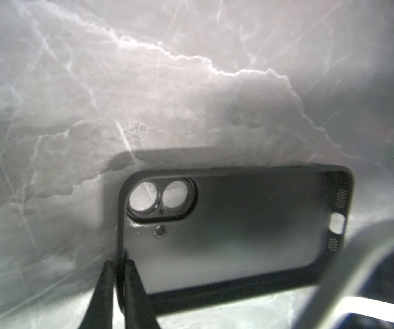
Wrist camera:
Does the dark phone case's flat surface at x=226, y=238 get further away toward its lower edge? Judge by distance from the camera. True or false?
true
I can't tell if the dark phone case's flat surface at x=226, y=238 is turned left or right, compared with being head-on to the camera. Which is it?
right
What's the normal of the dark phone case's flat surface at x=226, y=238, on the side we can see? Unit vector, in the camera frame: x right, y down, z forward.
x=0.55, y=0.15, z=-0.82
